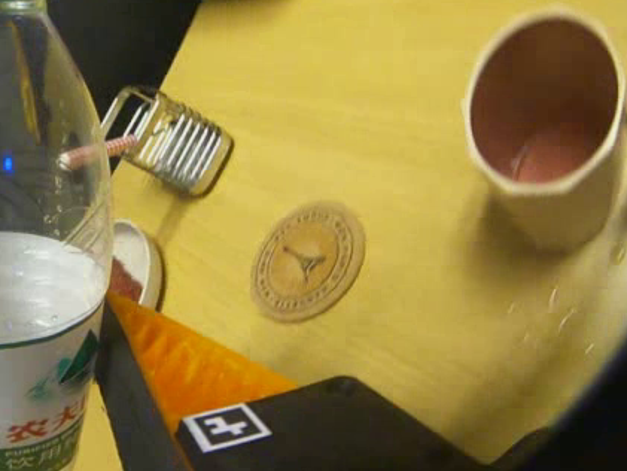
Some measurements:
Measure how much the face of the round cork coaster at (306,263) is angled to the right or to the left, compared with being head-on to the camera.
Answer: left by 34 degrees
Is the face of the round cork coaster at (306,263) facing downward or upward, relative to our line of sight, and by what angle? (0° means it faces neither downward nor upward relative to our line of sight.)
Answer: up by 24 degrees
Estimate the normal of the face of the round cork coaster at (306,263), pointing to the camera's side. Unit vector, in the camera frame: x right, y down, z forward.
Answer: [-0.52, -0.38, -0.77]
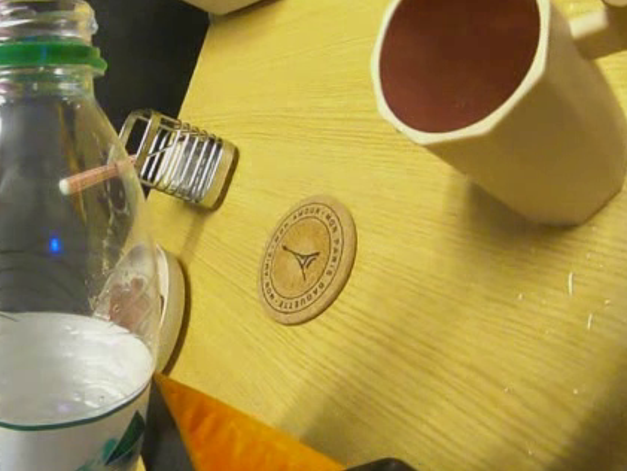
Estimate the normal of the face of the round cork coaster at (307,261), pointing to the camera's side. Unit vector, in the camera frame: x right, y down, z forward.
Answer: [-0.68, -0.34, -0.65]
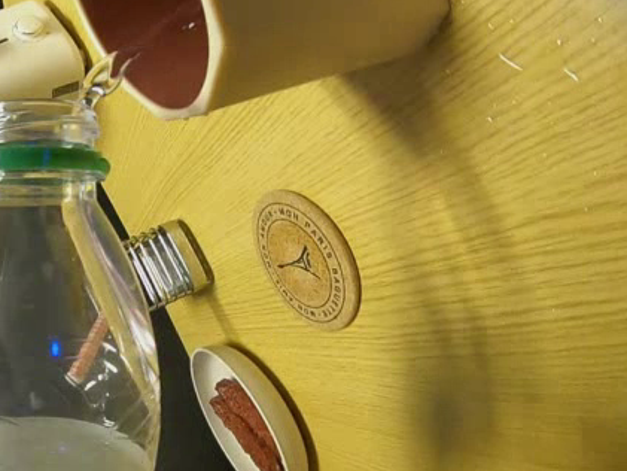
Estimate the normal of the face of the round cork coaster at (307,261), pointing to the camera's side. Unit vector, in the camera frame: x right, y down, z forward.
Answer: [-0.76, 0.32, -0.57]
